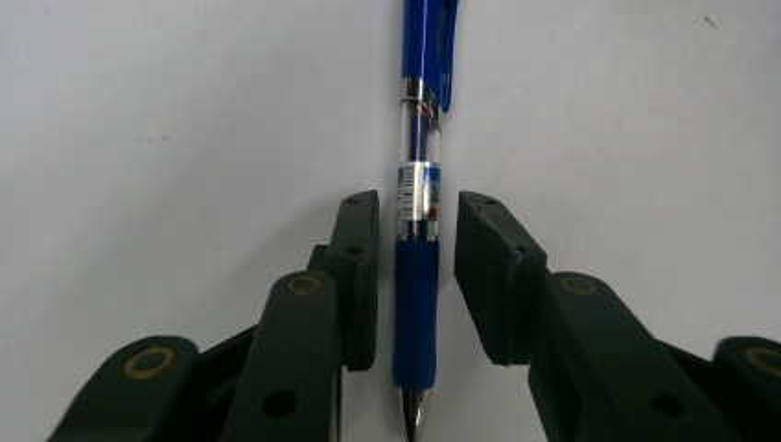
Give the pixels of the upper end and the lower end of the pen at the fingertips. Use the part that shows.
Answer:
(x=428, y=0) and (x=409, y=441)
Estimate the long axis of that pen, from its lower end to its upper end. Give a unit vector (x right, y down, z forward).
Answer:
(0.04, -1.00, -0.01)
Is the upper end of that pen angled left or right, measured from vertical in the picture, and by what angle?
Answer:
right by 2°
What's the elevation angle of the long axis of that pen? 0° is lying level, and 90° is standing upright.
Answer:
2°
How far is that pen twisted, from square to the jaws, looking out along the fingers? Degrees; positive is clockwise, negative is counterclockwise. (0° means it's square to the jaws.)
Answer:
2
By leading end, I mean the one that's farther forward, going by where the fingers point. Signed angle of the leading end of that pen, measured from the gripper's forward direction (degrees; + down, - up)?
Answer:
-73
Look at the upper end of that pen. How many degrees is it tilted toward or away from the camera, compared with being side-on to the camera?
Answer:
0°
